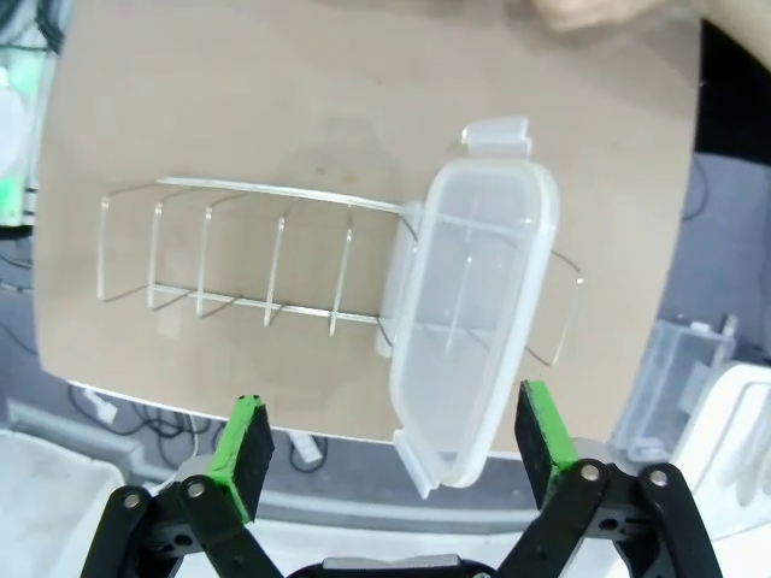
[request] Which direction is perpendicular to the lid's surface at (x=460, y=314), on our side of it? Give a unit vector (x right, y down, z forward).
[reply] [-0.95, -0.09, -0.31]
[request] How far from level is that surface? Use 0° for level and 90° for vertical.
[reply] 79°.
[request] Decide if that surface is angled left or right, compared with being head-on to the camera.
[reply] Left.
